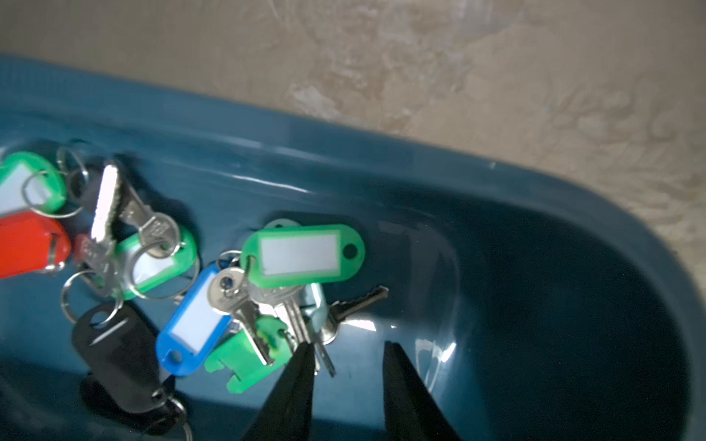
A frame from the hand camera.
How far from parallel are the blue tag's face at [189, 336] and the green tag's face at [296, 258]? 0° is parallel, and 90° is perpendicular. 4 degrees
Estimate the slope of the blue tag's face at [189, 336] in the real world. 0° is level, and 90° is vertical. 6 degrees
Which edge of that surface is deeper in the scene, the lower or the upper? the lower edge
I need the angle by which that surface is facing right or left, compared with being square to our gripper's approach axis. right by 1 degree
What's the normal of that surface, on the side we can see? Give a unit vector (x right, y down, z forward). [0.03, 0.11, -0.99]
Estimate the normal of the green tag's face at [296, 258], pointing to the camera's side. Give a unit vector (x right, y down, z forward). [0.09, 0.15, -0.98]
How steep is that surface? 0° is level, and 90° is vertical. 5 degrees
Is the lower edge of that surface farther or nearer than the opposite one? farther
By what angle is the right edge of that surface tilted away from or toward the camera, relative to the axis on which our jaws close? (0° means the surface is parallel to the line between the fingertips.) away from the camera by 4 degrees
